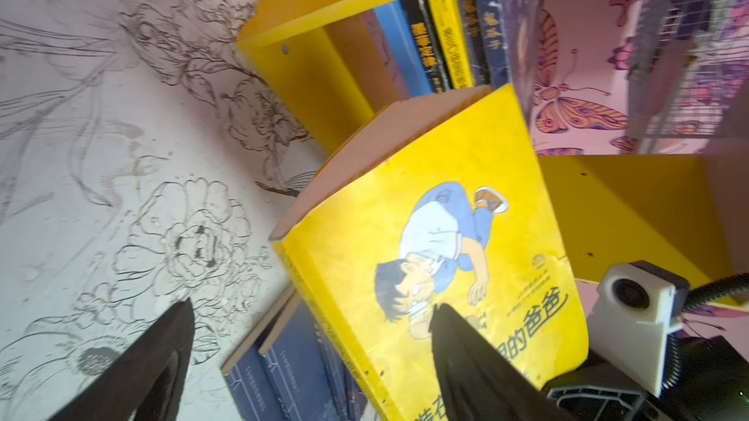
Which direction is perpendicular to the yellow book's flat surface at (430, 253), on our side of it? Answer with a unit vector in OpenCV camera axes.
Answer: x=0.50, y=0.27, z=-0.82
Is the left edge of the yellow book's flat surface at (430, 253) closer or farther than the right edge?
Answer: Closer
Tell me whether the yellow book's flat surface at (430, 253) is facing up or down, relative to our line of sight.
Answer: Down
